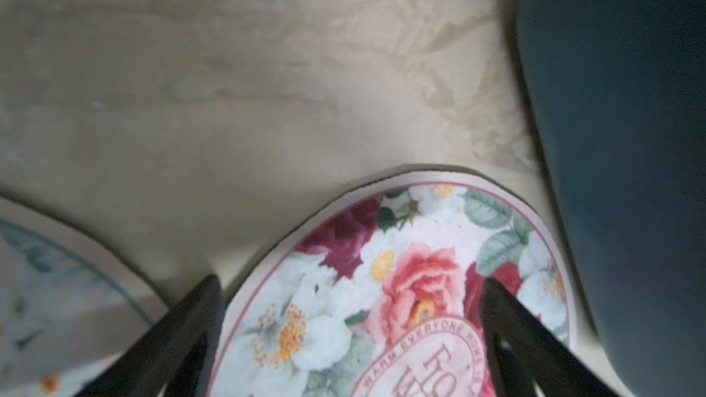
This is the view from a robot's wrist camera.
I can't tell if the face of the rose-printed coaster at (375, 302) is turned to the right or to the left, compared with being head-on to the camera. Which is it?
Right.
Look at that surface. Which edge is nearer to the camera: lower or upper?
Upper.
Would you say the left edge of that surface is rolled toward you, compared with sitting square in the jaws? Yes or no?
Yes.
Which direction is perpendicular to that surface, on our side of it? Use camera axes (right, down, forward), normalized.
[0.28, 0.29, -0.91]
